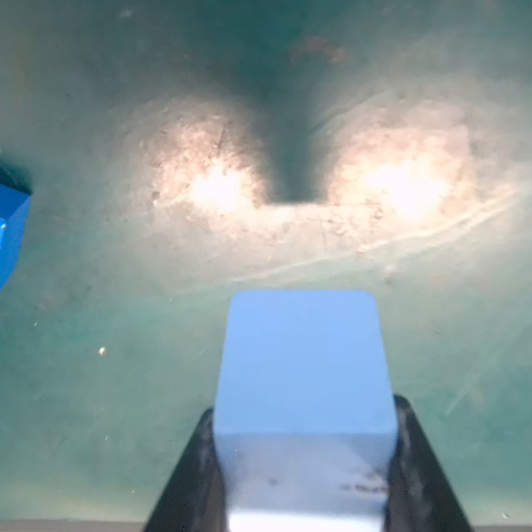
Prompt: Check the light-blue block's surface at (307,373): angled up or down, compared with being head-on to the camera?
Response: Up.

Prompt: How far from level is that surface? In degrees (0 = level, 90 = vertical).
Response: 84 deg.

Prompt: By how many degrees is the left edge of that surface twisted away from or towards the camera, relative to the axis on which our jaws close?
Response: 2 deg towards.

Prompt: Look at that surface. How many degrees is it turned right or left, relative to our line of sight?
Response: 4 deg right.

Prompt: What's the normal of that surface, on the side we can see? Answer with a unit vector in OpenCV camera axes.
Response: [0.01, -0.73, -0.68]

